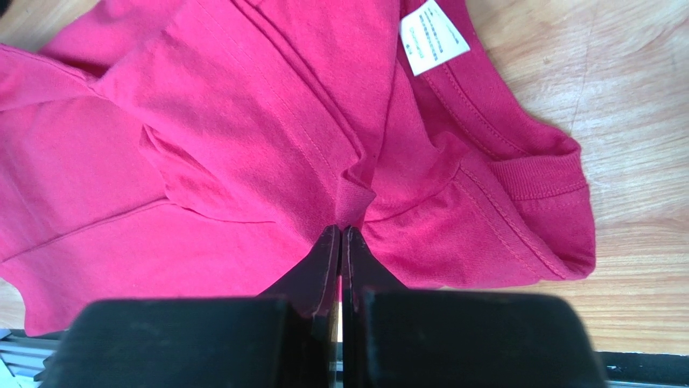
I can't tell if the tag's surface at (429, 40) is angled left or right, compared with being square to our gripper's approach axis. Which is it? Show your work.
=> Normal (right, down, forward): (-0.48, 0.36, -0.80)
Fingers: (-0.01, -0.77, 0.63)
Result: left
